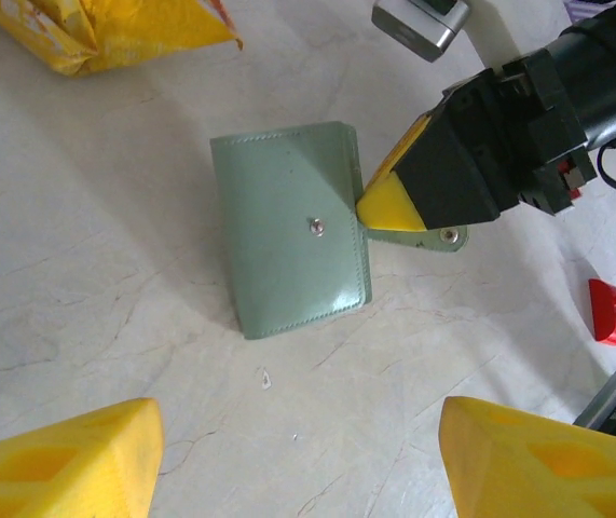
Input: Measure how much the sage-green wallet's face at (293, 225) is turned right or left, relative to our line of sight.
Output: 24° right
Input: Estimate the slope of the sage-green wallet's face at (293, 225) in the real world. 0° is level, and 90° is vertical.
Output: 23°
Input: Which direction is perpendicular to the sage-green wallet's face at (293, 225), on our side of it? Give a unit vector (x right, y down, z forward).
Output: [0.44, 0.16, -0.89]
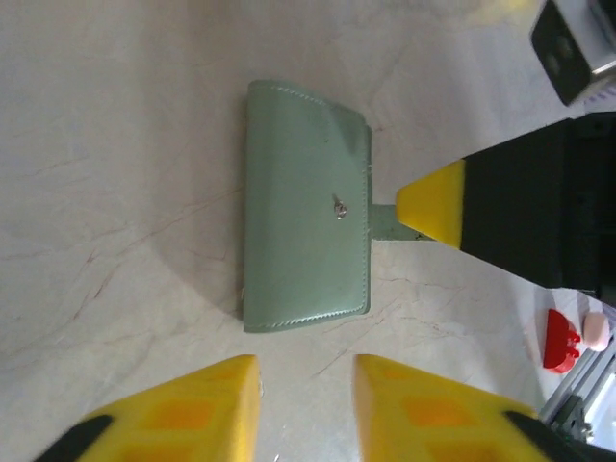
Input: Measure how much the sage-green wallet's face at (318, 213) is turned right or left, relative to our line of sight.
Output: 41° right
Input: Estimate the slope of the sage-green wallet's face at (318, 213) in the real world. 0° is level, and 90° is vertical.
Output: 3°
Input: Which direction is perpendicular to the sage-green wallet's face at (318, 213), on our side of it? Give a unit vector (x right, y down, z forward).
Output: [0.63, 0.00, -0.77]
